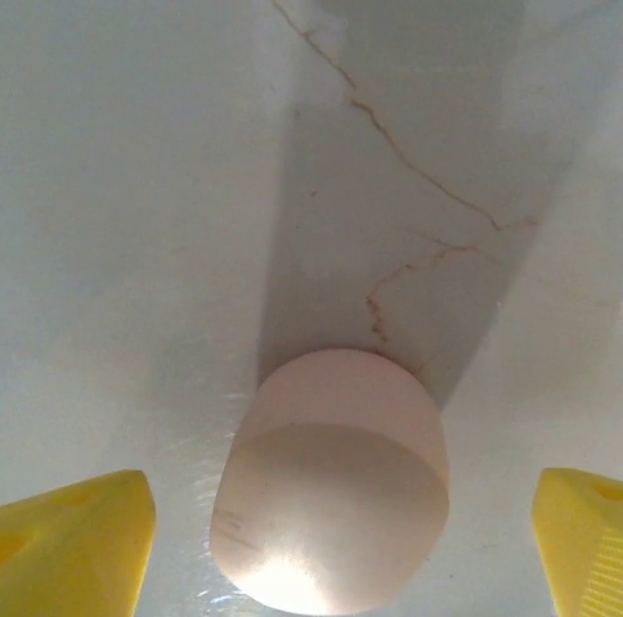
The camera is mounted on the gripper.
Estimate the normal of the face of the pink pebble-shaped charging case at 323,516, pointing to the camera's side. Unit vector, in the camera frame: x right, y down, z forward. [-0.15, 0.39, -0.91]
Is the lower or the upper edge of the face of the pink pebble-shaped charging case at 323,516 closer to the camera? Upper.
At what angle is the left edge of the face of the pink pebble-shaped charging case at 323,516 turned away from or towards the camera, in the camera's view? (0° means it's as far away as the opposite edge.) 10° away.
